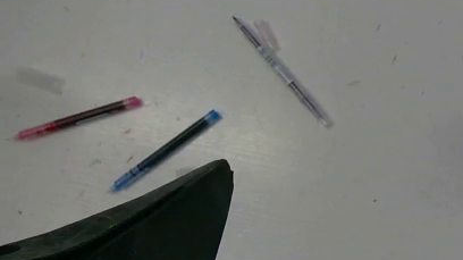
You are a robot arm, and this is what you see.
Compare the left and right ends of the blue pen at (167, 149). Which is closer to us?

Right.

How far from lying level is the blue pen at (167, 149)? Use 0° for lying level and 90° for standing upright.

1°.

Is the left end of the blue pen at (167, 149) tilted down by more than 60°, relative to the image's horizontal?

No.

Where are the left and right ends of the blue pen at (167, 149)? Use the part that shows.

(111, 190) and (218, 112)

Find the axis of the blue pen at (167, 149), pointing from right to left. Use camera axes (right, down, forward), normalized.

x=-0.79, y=0.61, z=0.10

